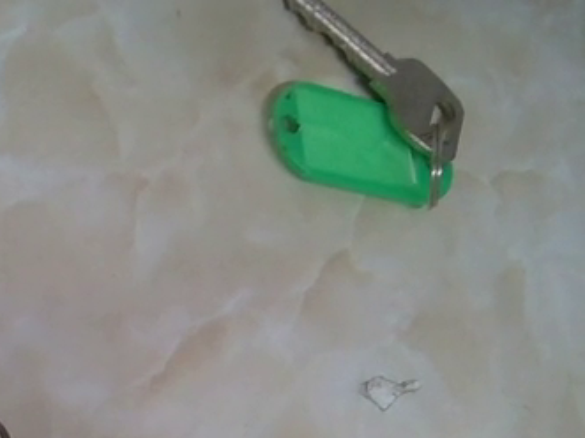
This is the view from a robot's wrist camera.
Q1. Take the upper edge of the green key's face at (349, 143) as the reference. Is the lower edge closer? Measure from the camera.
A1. Yes.

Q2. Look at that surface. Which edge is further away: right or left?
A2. The right edge.

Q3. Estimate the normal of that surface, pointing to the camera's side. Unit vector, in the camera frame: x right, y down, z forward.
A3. [0.64, -0.37, -0.67]

